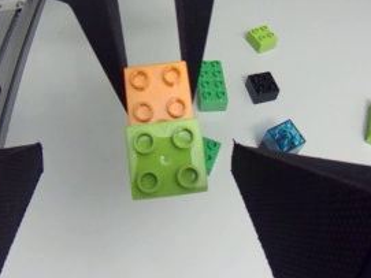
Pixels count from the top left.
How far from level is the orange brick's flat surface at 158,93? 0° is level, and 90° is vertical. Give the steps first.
Normal (right, down, forward): (0.10, -0.15, -0.98)
Up: (0.06, -0.49, -0.87)
Result: 21 deg

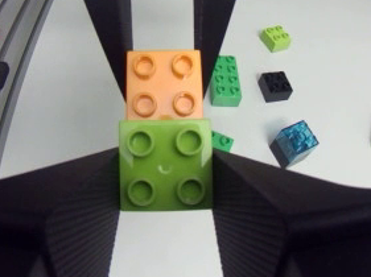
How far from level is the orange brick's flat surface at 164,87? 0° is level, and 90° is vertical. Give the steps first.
Normal (right, down, forward): (0.10, -0.07, -0.99)
Up: (0.11, -0.47, -0.88)
Result: 24 deg

